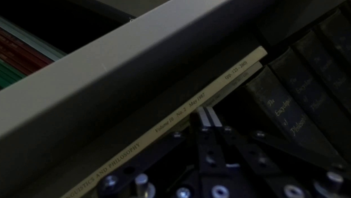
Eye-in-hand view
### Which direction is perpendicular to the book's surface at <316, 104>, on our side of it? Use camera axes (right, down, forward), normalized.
x=0.25, y=-0.20, z=-0.95

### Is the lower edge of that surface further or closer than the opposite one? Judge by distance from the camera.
closer

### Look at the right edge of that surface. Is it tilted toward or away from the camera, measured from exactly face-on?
away from the camera

